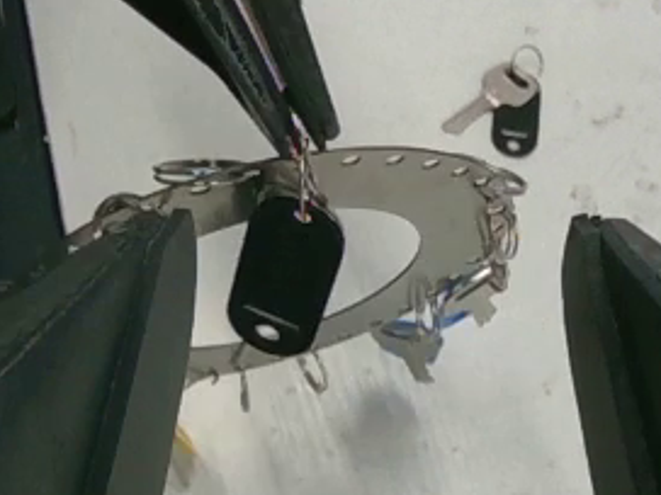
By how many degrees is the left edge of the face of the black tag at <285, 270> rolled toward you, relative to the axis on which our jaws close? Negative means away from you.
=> 5
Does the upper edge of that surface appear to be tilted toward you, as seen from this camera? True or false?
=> True
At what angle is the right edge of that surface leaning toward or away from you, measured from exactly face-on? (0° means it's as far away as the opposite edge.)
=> 0°
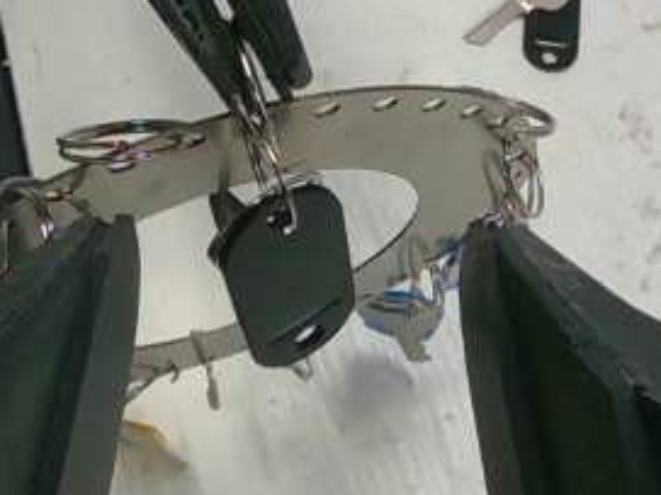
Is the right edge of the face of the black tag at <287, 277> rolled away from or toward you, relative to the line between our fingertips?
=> Away from me
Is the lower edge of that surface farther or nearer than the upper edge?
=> Farther
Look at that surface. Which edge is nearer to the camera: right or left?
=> The left edge
